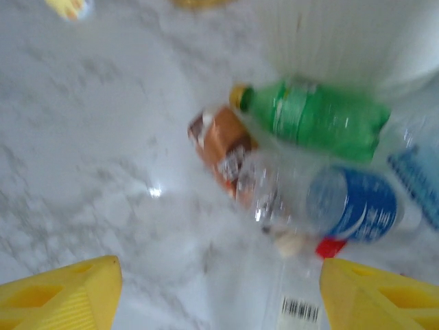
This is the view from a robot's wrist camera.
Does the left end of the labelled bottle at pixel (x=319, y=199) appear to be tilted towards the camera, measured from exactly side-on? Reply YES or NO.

YES

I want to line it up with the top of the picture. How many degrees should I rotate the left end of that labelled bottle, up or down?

Turn it 10° down.

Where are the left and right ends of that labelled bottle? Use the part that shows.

(x=237, y=185) and (x=421, y=216)

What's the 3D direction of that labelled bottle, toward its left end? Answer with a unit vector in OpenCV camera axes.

x=-0.98, y=-0.18, z=-0.09

